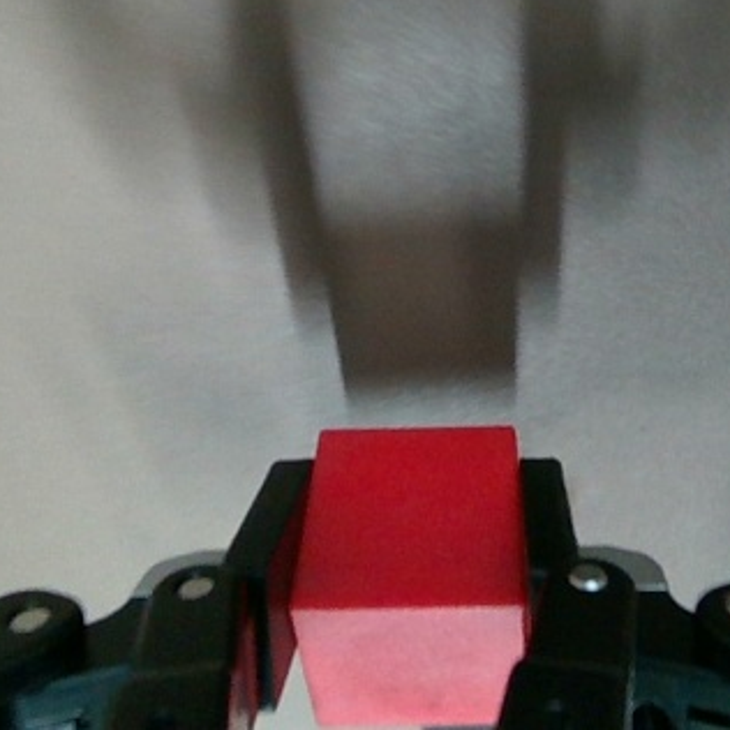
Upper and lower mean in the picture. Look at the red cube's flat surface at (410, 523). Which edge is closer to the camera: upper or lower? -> the lower edge
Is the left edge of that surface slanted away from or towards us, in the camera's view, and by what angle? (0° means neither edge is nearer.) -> away from us by 6 deg
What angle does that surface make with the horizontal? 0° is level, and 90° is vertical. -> 86 deg
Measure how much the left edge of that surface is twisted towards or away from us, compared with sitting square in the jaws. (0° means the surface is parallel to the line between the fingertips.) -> away from us by 2 deg
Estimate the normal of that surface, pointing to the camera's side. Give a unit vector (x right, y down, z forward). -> [-0.11, -0.74, -0.66]
